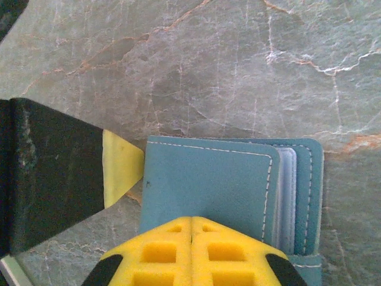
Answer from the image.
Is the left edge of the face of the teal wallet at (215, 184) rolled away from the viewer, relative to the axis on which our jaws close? yes
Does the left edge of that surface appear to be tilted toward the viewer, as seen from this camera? no
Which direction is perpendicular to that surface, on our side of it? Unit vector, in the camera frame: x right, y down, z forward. (-0.60, -0.08, -0.80)
